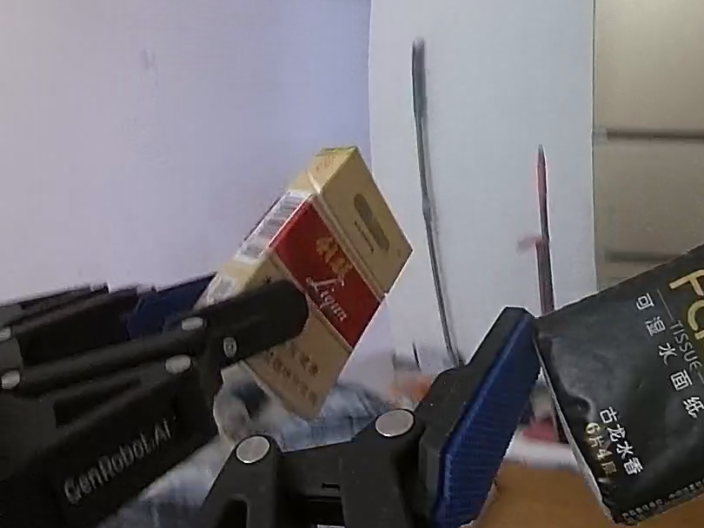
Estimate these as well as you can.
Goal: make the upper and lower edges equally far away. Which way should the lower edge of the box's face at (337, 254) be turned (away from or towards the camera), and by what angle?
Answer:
Turn it 8° towards the camera.
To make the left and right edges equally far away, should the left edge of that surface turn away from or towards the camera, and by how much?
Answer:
Turn it 36° away from the camera.
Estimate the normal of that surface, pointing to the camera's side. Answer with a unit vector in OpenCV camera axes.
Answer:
x=0.61, y=0.11, z=-0.78
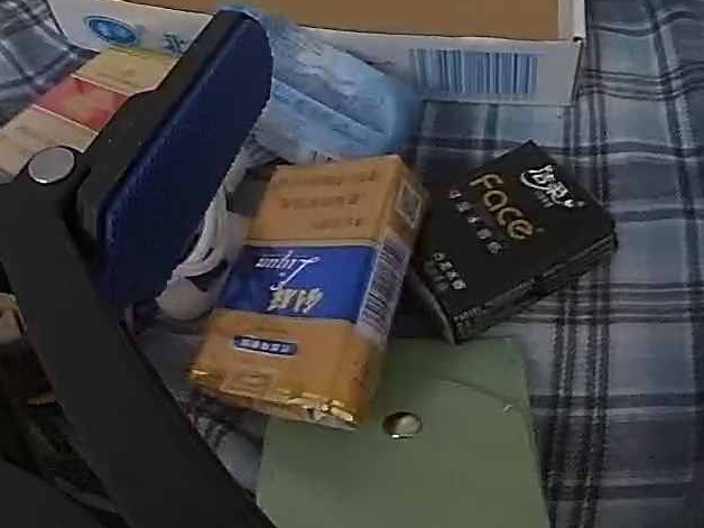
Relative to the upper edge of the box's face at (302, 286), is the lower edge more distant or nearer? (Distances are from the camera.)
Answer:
Nearer.
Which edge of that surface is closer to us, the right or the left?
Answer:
The right edge.
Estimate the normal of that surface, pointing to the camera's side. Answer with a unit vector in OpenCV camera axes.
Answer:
x=-0.54, y=-0.49, z=-0.69
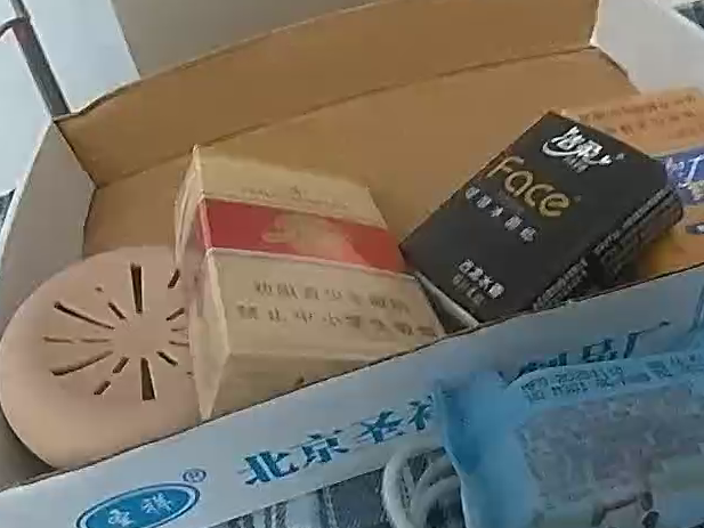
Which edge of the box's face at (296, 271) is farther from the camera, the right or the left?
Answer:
The right edge.
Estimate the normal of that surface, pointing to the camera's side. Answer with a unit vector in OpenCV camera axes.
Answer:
x=0.33, y=-0.81, z=-0.49
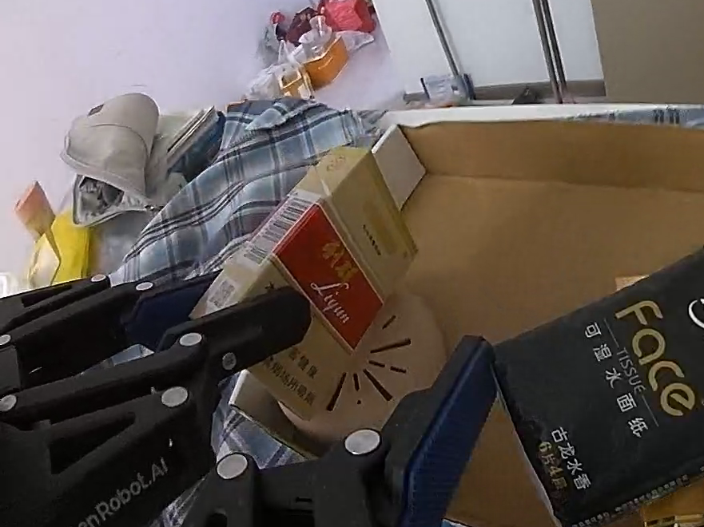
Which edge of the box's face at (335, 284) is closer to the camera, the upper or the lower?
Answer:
The upper edge.
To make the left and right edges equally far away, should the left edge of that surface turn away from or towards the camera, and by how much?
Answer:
Turn it 37° away from the camera.
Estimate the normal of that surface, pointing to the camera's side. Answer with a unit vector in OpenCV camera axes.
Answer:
x=0.60, y=0.23, z=-0.77
